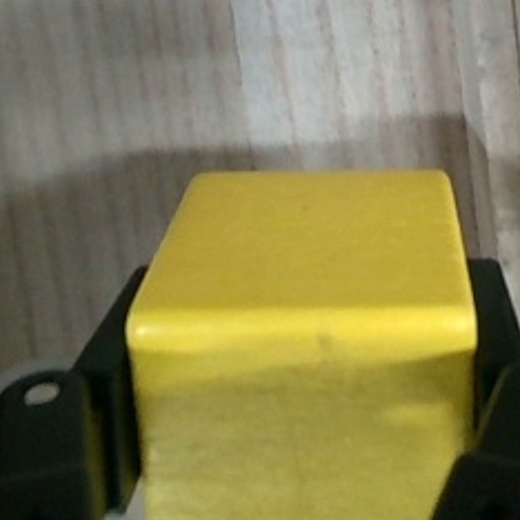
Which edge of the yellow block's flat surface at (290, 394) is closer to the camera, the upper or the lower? Upper.
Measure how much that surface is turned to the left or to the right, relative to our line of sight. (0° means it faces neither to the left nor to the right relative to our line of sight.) 4° left.
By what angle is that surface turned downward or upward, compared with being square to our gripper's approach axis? 6° down.
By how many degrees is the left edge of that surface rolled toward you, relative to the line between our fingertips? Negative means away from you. 1
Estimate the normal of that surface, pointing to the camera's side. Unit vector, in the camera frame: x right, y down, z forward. (-0.09, 0.50, -0.86)
